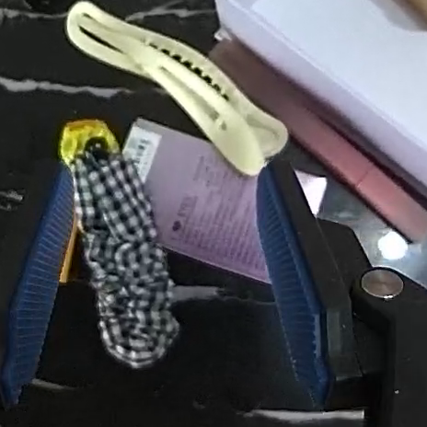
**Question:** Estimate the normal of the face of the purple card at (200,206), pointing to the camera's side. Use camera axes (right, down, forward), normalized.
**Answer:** [-0.09, -0.06, -0.99]

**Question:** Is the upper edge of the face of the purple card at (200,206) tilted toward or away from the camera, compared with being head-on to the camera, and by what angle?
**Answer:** 4° away

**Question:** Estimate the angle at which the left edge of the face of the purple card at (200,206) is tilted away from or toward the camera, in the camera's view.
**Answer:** 7° away

